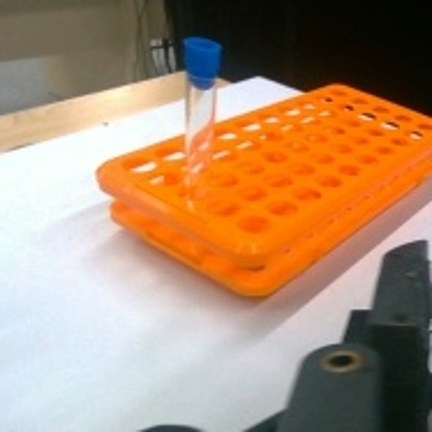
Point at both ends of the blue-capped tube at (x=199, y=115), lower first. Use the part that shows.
(x=196, y=186) and (x=203, y=38)
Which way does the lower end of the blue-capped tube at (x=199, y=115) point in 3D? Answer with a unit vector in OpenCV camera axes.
(-0.08, 0.81, 0.58)
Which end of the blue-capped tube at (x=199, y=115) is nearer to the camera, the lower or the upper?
the upper end
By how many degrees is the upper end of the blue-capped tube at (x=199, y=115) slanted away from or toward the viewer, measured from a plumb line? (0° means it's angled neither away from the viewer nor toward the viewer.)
toward the viewer by 3 deg
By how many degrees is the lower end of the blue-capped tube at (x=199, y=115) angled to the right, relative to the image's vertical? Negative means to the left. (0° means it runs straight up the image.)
-3
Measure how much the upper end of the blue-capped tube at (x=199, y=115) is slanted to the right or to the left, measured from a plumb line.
to the right by 7 deg
